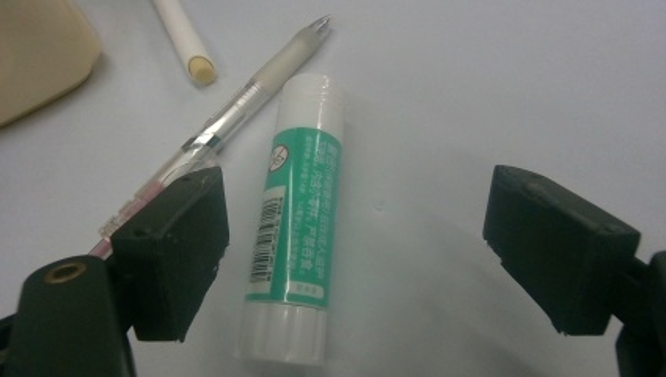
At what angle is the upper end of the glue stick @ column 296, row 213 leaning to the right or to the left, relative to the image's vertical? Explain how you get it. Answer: Ends: upper column 316, row 74; lower column 275, row 362
Result: 8° right
